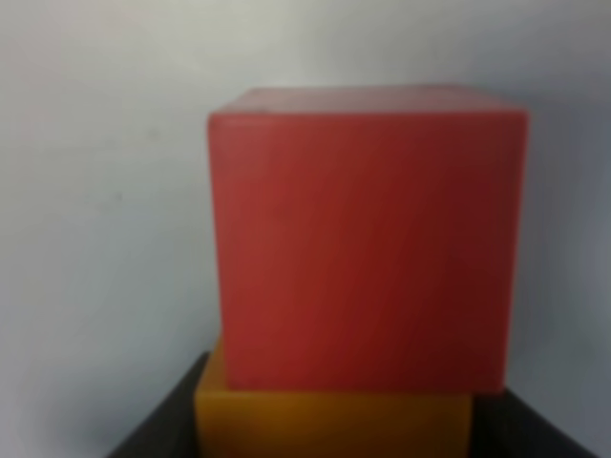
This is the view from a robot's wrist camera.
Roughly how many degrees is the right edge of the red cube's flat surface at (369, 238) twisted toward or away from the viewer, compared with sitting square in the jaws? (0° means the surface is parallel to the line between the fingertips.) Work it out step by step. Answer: Normal (right, down, forward): x=-0.04, y=0.36, z=-0.93
Line between the fingertips: x=1.00, y=-0.01, z=0.00
Result: toward by 3°
